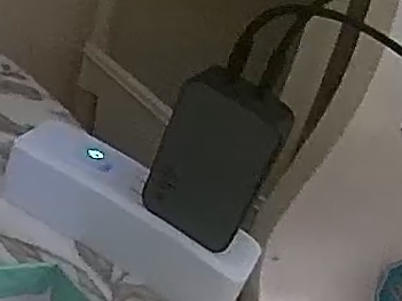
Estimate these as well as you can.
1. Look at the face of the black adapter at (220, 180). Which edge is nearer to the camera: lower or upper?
upper
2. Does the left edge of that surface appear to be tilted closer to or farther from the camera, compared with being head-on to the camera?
farther
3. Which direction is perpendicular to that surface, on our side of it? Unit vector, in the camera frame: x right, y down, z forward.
(-0.26, 0.30, -0.92)
